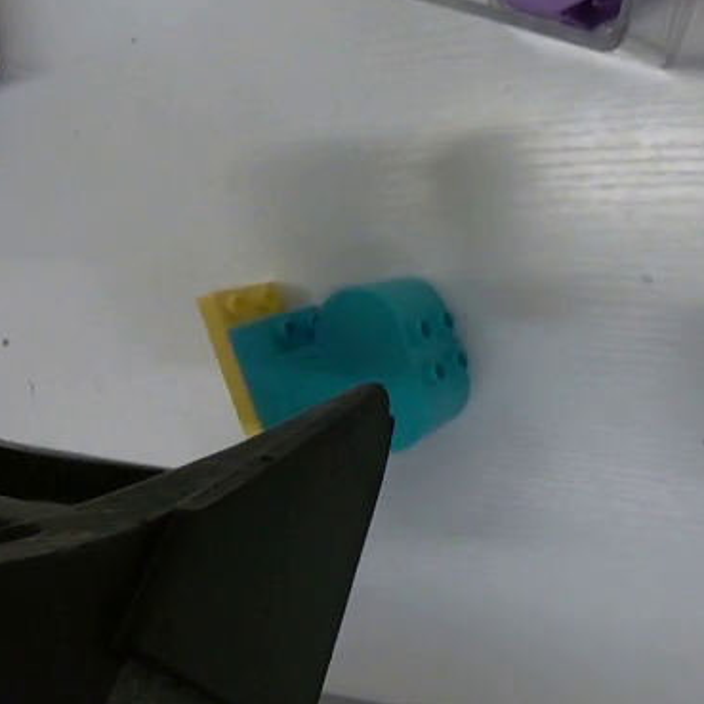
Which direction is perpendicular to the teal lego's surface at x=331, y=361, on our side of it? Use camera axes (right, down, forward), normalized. [-0.61, 0.18, -0.77]
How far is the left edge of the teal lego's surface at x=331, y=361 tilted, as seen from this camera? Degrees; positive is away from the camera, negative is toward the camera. 40
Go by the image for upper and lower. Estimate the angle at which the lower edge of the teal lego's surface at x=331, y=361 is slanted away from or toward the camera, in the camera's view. away by 14°
